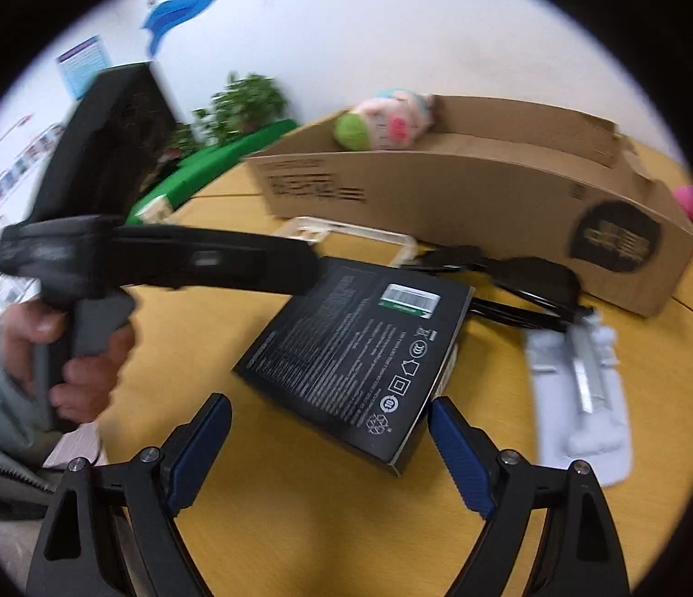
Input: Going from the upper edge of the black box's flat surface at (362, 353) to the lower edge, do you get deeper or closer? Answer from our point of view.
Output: closer
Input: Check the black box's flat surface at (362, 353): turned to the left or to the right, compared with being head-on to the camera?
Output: left
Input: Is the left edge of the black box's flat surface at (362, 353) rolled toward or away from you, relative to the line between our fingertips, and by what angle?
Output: 19° away
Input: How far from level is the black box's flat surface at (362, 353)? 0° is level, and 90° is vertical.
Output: 1°
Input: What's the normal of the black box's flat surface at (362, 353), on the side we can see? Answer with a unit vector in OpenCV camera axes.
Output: x=-0.28, y=-0.64, z=-0.72
